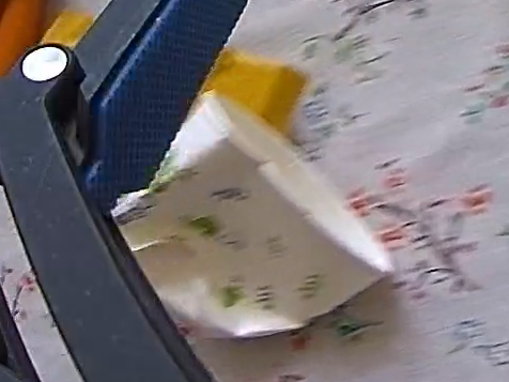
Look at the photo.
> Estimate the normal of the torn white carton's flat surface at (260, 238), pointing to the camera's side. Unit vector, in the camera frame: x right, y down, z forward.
(-0.39, 0.49, -0.78)
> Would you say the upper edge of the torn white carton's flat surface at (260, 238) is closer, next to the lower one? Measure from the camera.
Yes
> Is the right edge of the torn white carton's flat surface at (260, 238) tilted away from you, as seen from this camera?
No
